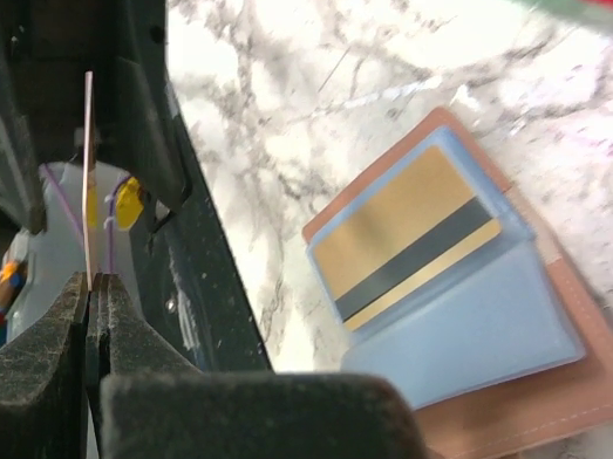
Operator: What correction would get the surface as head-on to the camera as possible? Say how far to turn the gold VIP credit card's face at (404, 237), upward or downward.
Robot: Turn it 15 degrees downward
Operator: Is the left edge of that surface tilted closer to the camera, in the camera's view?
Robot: No
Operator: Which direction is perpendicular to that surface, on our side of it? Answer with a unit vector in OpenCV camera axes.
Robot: x=-0.71, y=-0.21, z=-0.68
